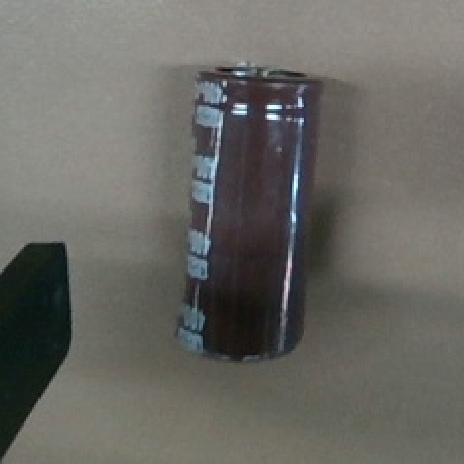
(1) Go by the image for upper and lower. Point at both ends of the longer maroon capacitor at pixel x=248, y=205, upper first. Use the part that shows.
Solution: x=259, y=64 and x=236, y=359
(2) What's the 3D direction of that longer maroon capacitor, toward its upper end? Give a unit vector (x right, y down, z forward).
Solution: x=0.06, y=-0.96, z=-0.28
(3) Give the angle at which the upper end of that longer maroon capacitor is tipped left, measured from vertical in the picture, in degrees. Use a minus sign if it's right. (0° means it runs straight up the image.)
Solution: -4
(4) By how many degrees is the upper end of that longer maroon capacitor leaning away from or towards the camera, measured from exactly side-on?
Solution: Towards by 15 degrees
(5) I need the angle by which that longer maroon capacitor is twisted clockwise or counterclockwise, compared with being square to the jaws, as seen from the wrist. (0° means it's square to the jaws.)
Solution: Clockwise by 5 degrees
